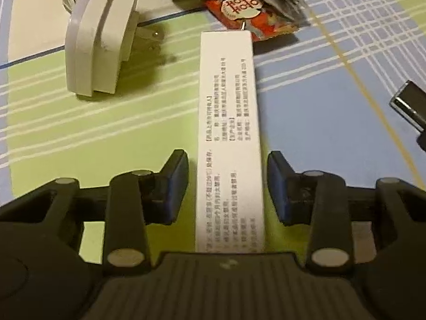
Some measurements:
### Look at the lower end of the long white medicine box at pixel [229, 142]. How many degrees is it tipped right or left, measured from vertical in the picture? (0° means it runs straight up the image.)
2 degrees right.

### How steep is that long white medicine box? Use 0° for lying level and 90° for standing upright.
3 degrees.

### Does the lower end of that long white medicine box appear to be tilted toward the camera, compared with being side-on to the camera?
Yes.

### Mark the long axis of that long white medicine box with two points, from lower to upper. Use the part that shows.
[233, 253] and [225, 30]

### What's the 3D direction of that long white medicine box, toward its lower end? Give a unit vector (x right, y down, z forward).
[0.01, 0.93, -0.37]

